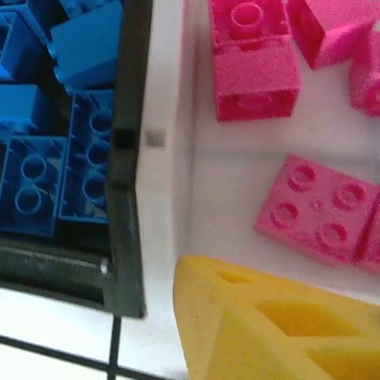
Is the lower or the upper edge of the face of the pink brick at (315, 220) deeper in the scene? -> upper
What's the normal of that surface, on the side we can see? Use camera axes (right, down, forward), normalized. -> [0.00, -0.25, -0.97]
